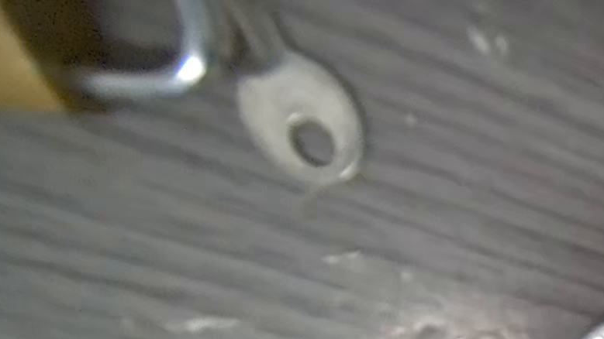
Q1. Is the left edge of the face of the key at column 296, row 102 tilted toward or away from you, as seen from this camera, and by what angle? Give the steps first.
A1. Normal (right, down, forward): [-0.48, 0.13, -0.87]
Result: away by 29°

